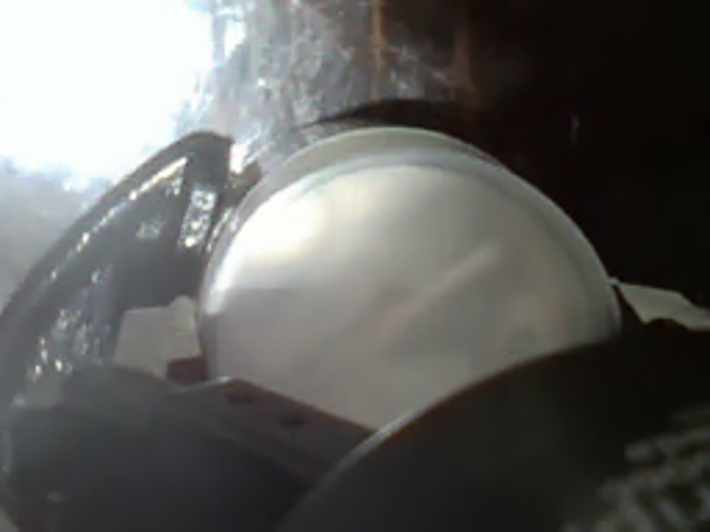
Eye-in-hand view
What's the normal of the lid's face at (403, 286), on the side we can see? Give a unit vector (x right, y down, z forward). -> [0.00, 0.22, -0.98]
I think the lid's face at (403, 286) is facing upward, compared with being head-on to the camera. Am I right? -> No.
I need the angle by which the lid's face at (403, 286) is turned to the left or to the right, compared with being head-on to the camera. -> To the right by 2 degrees.
